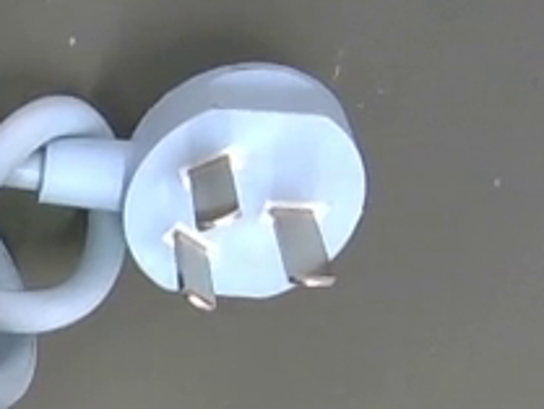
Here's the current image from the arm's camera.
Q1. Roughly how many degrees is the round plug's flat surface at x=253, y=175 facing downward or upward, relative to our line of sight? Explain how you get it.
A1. Normal (right, down, forward): [0.28, 0.14, -0.95]
Result: 7° down

